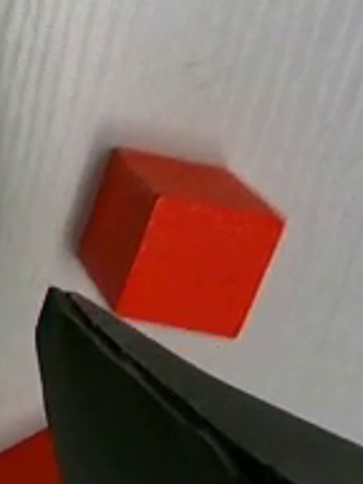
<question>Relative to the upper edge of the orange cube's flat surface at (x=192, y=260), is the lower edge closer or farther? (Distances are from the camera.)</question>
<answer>farther</answer>
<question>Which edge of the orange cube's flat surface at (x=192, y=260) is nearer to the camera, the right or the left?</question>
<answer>left</answer>
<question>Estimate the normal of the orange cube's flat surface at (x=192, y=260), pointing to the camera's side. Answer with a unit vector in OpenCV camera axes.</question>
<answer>x=0.31, y=0.42, z=-0.86</answer>
